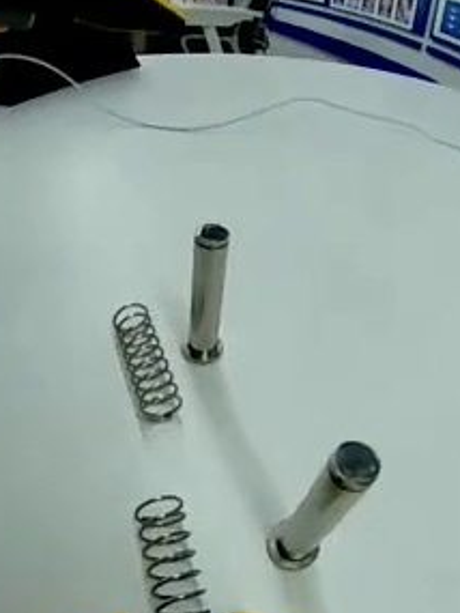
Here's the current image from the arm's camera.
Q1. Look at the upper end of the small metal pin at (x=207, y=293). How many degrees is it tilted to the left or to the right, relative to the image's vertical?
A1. Right by 4°

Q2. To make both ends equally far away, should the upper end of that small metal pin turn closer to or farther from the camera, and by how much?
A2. Turn it farther from the camera by 43°

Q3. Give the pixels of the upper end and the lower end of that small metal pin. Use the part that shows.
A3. (x=212, y=224) and (x=203, y=363)

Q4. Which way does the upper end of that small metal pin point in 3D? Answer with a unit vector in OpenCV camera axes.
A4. x=0.09, y=-0.73, z=-0.68

